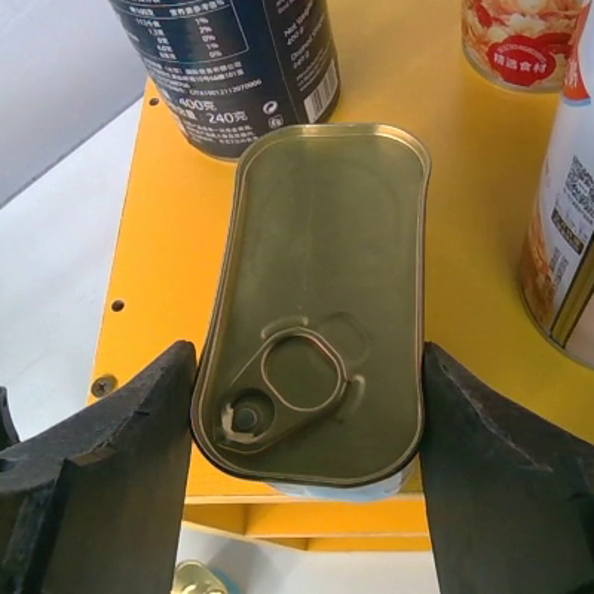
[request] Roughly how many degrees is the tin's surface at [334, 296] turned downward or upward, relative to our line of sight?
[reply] up by 25 degrees
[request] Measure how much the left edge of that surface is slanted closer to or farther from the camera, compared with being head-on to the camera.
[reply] farther by 5 degrees
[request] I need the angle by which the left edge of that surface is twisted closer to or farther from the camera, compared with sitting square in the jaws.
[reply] farther by 6 degrees
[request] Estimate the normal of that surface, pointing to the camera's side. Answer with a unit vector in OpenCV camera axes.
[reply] [-0.13, -0.43, -0.89]
